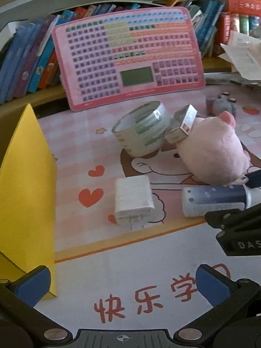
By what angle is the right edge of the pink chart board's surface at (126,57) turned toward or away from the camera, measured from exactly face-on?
6 degrees away from the camera
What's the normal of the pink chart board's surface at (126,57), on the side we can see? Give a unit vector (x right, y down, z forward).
[0.11, 0.30, -0.95]
